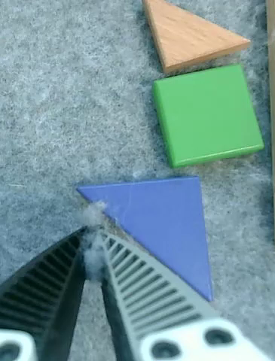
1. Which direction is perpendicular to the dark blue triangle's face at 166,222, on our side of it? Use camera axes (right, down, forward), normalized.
(0.02, -0.14, -0.99)
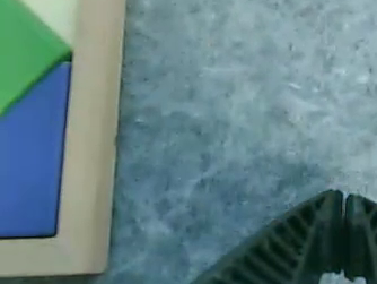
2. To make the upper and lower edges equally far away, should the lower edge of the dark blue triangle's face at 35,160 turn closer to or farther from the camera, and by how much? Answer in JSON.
{"turn": "farther", "degrees": 10}
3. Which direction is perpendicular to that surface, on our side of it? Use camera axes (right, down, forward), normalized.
(-0.30, -0.17, -0.94)
